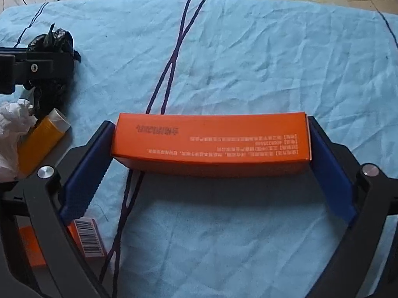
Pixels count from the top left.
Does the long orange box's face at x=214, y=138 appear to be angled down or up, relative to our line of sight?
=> up
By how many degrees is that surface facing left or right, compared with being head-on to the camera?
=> left by 7°
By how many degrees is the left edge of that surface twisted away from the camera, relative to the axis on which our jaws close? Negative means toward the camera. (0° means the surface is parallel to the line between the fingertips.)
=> 9
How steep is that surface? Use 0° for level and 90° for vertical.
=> 0°
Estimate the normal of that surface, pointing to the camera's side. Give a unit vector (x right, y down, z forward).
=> (-0.17, -0.28, -0.94)
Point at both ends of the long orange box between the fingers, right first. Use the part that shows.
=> x=310, y=140 and x=112, y=142
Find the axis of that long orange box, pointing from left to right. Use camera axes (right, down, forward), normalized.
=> (0.98, 0.00, -0.19)
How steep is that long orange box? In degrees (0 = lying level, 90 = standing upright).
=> 1°
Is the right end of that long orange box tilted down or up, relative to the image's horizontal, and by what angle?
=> up by 1°
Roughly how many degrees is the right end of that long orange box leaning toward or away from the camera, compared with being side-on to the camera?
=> toward by 9°
